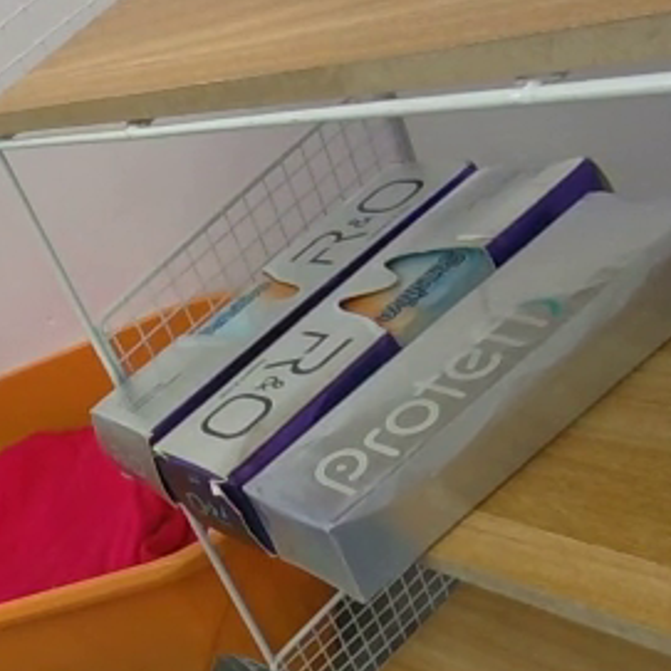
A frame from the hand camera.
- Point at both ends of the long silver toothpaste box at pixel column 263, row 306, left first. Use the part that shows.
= column 98, row 444 and column 455, row 146
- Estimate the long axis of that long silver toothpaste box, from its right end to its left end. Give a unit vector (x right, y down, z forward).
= [-0.66, 0.58, -0.49]
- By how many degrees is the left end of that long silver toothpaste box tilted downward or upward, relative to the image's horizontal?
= 40 deg down
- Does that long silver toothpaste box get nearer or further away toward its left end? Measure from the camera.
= Nearer
